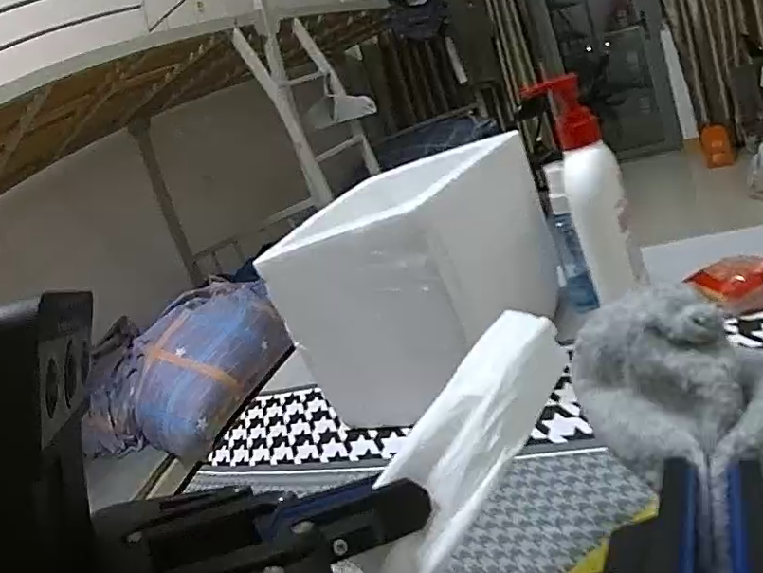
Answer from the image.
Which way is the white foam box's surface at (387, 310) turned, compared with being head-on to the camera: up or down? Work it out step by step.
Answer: Normal (right, down, forward): x=-0.50, y=0.49, z=-0.71
Result: down
